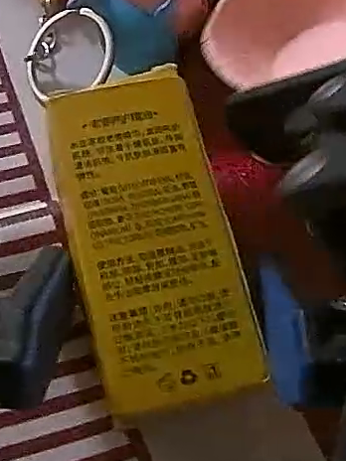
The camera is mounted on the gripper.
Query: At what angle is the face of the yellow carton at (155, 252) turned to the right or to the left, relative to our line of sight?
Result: Right by 1 deg.
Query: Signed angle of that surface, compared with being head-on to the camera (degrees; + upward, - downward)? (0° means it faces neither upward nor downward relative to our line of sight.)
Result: 16
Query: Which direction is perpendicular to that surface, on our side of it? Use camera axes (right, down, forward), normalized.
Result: x=0.04, y=-0.30, z=-0.95
